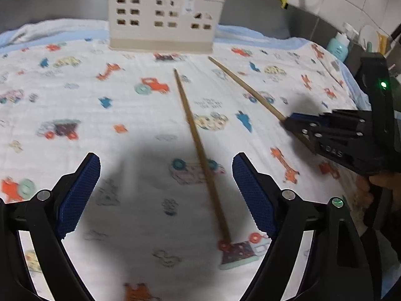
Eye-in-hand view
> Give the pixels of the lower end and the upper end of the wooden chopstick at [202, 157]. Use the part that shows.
[228, 245] and [173, 69]
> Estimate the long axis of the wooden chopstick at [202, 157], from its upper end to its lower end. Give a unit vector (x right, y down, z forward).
x=0.27, y=0.85, z=-0.45
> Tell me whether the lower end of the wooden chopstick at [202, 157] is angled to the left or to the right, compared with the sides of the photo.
Right.
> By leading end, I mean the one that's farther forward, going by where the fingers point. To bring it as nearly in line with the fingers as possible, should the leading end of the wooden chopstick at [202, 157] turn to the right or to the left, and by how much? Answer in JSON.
{"turn": "right", "degrees": 11}
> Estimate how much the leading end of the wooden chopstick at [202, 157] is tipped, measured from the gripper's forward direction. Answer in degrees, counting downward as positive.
-31
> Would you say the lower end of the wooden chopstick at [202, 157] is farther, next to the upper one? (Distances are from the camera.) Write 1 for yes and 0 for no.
0
